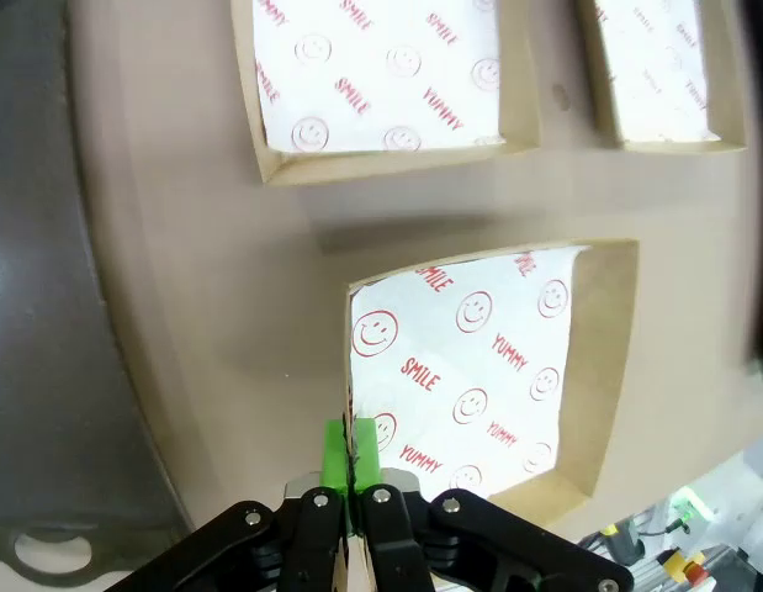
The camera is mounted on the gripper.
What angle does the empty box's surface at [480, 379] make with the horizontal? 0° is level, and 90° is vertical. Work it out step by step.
Normal (right, down, forward): x=0.42, y=0.25, z=-0.87
Up: x=0.21, y=0.26, z=-0.94
Result: 12°
